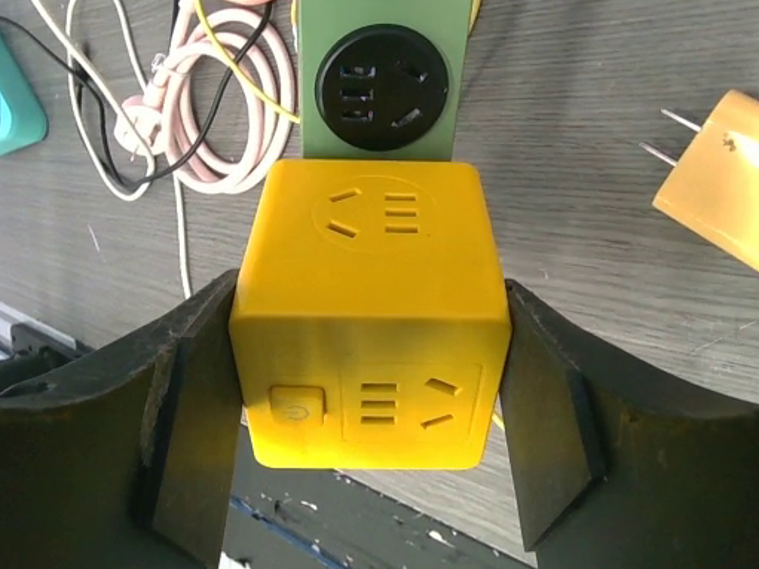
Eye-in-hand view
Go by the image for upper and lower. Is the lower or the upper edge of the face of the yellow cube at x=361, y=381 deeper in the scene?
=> the lower edge
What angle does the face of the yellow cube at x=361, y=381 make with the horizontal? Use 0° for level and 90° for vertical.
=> 43 degrees
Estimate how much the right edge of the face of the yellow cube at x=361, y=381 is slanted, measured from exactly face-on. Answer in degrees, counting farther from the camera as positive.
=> -2
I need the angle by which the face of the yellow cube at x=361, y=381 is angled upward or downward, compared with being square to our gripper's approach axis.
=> 19 degrees upward
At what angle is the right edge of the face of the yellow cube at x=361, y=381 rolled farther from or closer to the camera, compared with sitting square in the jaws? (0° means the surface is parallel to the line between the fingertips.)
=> 1 degree farther from the camera
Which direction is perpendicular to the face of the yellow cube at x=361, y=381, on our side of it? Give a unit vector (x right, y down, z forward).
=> x=0.00, y=0.61, z=-0.79
